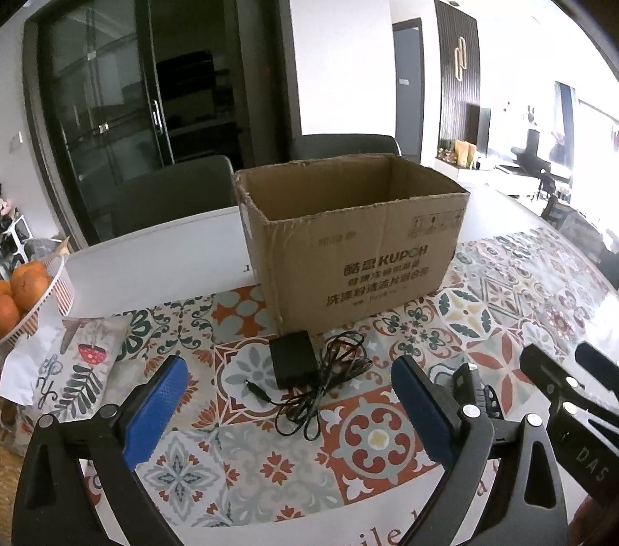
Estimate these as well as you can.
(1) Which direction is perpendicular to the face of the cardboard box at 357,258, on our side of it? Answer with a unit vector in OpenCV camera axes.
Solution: [0.36, 0.61, -0.71]
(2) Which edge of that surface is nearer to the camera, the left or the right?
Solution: the left edge
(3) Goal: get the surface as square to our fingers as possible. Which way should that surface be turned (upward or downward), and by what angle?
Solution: turn it upward by 27 deg
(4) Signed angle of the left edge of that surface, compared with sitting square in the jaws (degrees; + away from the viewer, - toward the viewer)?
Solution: -17
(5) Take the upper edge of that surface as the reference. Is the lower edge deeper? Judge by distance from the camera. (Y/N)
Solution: Y
